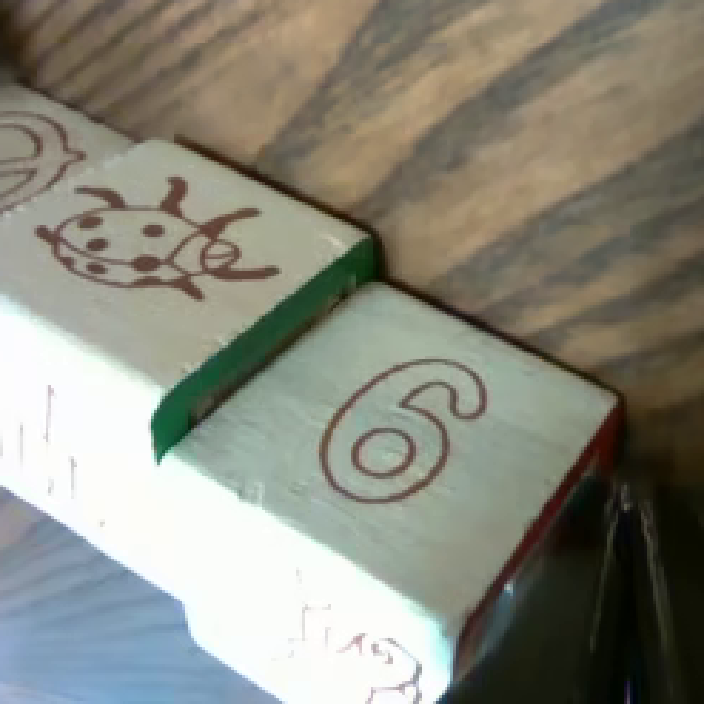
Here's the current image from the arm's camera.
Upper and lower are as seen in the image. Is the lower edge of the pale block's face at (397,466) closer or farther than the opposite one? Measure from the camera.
closer

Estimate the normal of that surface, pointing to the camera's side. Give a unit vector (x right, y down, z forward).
(-0.08, -0.65, -0.76)

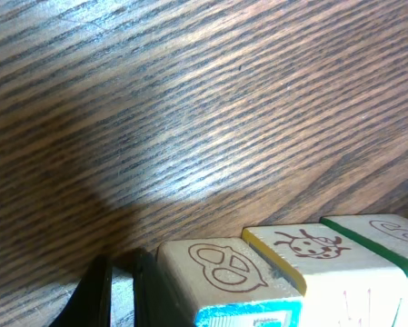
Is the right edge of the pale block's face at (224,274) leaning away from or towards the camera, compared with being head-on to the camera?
away from the camera

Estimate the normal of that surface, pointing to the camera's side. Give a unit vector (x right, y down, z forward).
(0.09, -0.96, -0.28)

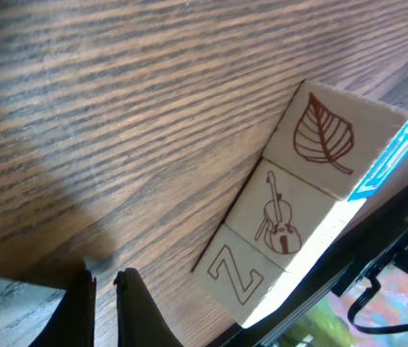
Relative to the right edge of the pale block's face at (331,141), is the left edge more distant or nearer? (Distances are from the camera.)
more distant

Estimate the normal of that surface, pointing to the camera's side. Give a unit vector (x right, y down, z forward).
(-0.61, 0.00, -0.79)

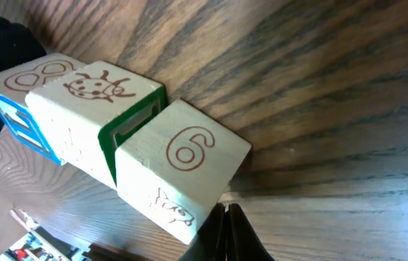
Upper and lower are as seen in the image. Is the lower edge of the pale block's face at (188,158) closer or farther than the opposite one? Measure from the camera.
closer

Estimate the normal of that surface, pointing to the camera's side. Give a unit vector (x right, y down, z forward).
(0.19, -0.56, -0.81)

